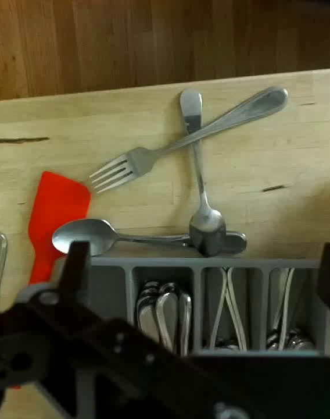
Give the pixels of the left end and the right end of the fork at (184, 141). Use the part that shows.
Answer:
(90, 184) and (287, 93)
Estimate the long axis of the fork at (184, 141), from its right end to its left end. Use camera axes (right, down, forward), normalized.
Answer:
(-0.91, 0.39, 0.13)
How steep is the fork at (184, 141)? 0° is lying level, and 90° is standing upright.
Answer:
0°.
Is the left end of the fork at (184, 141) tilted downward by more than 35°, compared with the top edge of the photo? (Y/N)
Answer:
N
